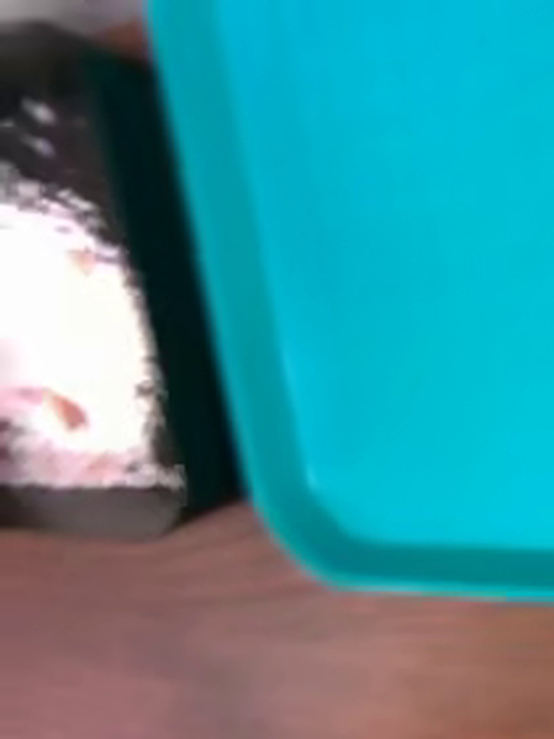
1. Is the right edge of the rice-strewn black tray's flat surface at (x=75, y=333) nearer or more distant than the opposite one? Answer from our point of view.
nearer
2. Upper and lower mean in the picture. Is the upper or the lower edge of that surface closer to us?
the upper edge
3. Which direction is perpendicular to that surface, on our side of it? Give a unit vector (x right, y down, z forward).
[-0.78, 0.11, -0.61]
